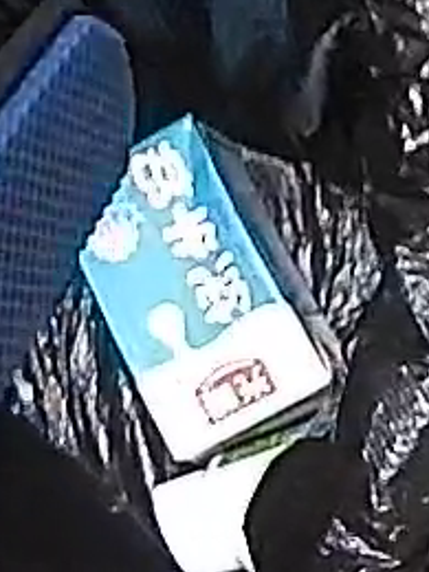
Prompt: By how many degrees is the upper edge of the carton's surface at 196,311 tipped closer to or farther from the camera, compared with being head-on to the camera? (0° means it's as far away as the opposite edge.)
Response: farther from the camera by 5°

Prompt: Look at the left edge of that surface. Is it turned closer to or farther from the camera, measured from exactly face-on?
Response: farther from the camera

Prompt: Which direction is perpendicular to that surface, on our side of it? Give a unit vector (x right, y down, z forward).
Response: (-0.35, -0.10, -0.93)

